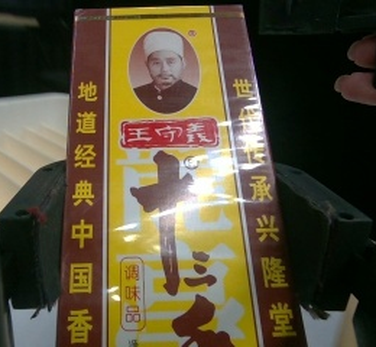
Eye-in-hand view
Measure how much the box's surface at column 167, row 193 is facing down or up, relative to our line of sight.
up by 18°

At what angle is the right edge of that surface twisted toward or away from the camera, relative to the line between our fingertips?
away by 1°

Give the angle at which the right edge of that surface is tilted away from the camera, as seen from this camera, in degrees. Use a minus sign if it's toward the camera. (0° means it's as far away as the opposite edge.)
6

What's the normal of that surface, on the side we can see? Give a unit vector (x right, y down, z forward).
x=0.16, y=-0.37, z=-0.91

